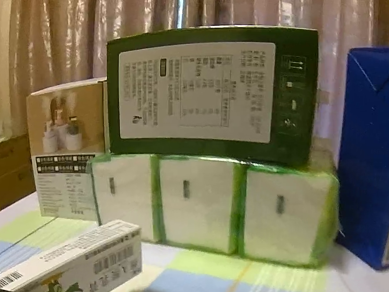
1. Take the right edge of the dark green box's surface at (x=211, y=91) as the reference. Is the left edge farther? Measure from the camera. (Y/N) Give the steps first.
Normal (right, down, forward): [-0.36, 0.15, -0.92]
Result: Y
